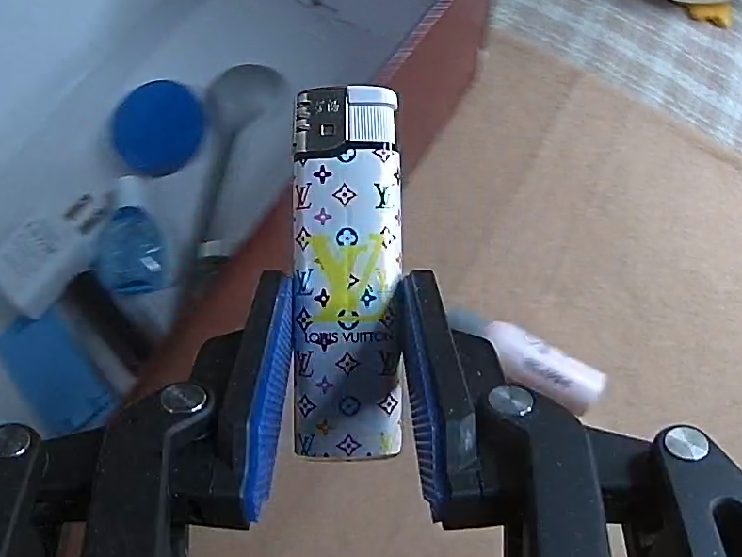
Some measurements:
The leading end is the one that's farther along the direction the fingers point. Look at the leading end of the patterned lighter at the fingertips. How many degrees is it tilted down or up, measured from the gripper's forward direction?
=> 60° up.
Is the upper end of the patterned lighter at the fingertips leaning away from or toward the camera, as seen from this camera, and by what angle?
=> 2° away.
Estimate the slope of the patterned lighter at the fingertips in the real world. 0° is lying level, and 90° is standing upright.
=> 15°.
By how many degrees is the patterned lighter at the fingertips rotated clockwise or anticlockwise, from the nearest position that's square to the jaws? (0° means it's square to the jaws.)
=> 1° anticlockwise.
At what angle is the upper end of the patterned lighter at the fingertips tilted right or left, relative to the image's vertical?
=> 1° left.
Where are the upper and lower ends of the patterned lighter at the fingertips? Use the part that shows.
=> <344, 86> and <352, 459>
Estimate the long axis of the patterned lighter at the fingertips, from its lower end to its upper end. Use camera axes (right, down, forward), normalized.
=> [-0.03, -1.00, 0.02]
